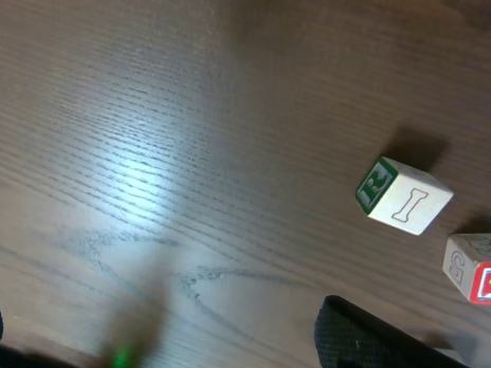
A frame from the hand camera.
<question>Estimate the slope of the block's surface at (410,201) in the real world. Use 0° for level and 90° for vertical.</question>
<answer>2°</answer>
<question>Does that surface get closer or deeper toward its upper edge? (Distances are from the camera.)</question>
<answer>Closer</answer>
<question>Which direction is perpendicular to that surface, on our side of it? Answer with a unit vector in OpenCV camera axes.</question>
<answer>x=-0.01, y=0.41, z=-0.91</answer>
